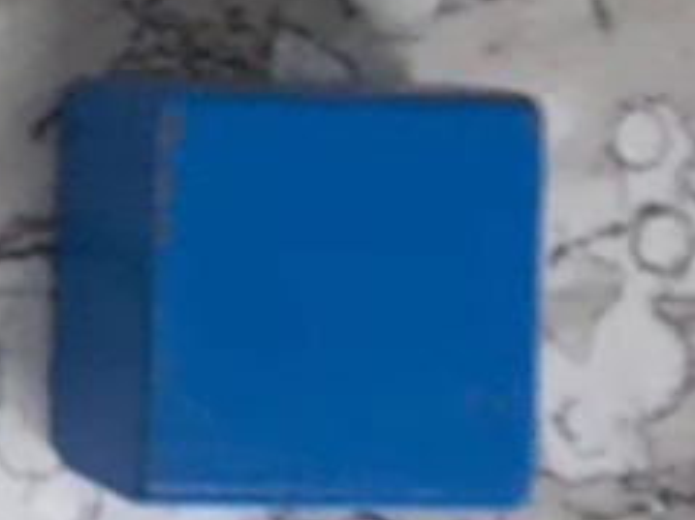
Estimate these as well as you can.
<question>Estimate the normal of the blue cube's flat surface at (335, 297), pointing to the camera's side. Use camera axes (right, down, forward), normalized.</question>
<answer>(0.52, 0.15, -0.84)</answer>
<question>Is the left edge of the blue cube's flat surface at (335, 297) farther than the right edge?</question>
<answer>no</answer>
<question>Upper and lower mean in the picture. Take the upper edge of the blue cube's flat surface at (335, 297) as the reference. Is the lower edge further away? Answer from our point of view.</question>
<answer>yes</answer>
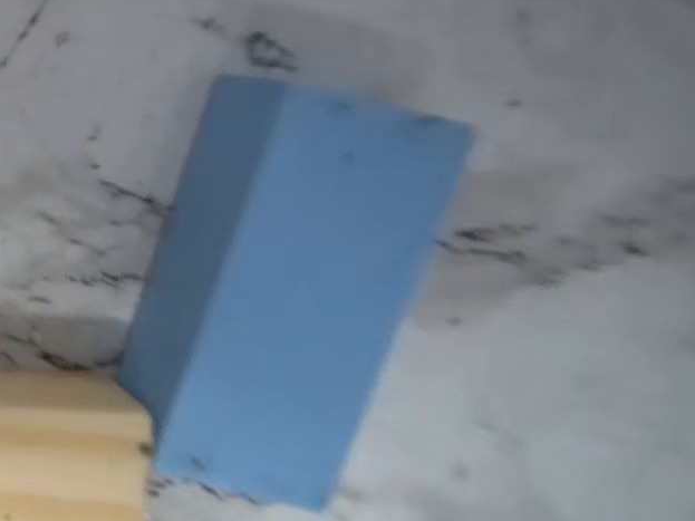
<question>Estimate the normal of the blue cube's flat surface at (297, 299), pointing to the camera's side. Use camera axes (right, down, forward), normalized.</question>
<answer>(0.63, 0.25, -0.73)</answer>
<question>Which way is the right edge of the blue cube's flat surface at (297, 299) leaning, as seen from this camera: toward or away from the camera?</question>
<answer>away</answer>
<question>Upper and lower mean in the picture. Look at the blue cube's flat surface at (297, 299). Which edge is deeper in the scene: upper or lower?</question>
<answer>lower</answer>
